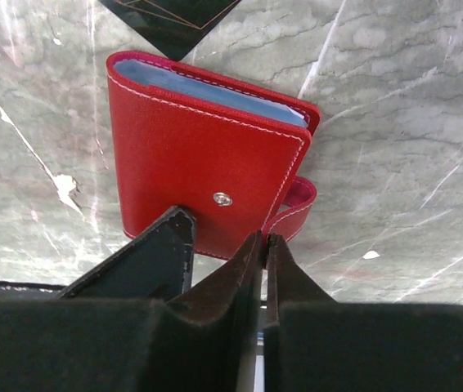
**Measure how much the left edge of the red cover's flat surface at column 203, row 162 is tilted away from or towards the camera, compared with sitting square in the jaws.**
6 degrees away from the camera.

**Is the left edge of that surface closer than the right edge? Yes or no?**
No.

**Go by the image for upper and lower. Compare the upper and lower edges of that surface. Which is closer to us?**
The upper edge.

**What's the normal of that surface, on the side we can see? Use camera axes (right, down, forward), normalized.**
x=-0.19, y=0.76, z=-0.63

